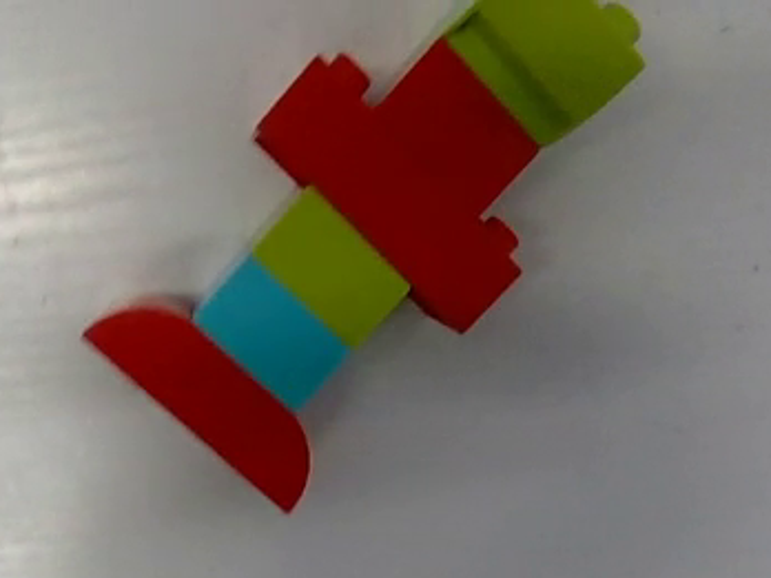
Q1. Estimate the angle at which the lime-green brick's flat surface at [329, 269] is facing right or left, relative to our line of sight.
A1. right by 7°

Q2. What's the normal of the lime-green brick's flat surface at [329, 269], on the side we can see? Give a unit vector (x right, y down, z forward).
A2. (0.18, 0.10, -0.98)

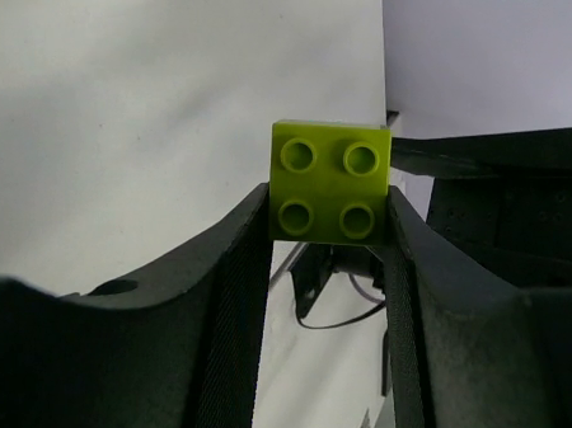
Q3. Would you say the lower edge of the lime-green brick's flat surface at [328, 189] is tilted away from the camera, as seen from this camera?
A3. yes

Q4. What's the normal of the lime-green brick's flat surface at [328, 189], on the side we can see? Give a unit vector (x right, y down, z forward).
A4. (-0.12, 0.19, -0.97)

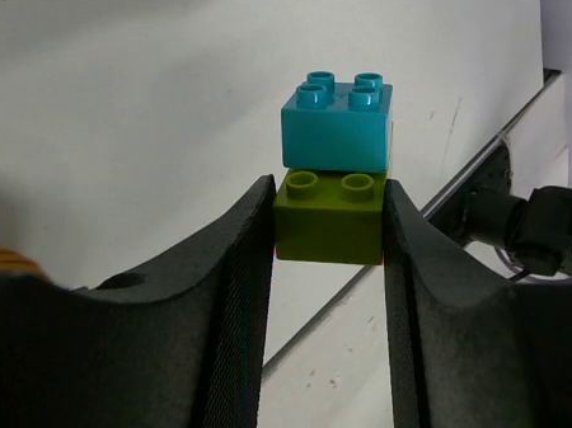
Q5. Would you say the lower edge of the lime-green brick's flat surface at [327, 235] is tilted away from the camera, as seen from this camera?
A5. yes

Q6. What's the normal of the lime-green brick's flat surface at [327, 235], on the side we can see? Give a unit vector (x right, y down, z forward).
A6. (-0.21, 0.46, -0.86)

